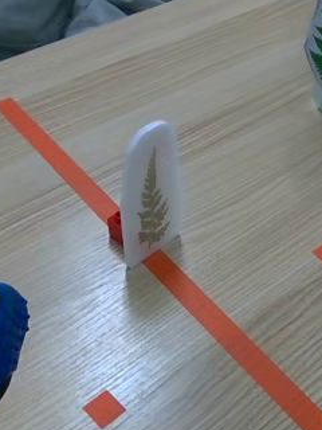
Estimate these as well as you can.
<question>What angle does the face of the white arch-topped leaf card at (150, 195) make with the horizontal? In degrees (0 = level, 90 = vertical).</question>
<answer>85°</answer>
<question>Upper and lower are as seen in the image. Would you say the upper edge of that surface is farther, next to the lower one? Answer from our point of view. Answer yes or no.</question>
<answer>No</answer>
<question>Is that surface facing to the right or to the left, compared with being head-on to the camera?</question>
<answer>Right</answer>
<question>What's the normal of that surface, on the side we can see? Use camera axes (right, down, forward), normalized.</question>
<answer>(0.70, 0.47, -0.53)</answer>
